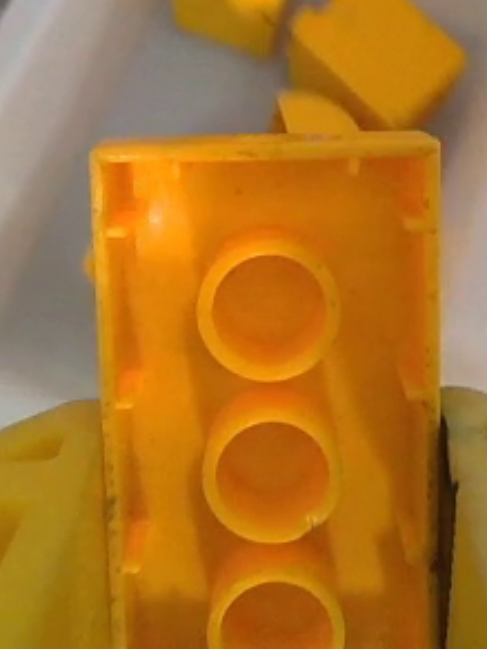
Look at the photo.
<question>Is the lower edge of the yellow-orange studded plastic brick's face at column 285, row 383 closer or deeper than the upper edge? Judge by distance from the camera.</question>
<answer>deeper</answer>
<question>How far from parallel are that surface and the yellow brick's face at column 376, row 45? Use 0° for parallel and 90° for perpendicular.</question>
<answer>24°</answer>
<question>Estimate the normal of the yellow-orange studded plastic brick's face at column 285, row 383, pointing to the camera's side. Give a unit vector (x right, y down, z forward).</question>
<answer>x=-0.04, y=0.22, z=-0.97</answer>
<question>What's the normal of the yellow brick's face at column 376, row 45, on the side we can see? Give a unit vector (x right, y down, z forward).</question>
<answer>x=-0.01, y=-0.20, z=-0.98</answer>
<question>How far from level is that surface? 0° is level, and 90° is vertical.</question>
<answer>5°</answer>
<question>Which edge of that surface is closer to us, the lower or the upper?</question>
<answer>lower</answer>
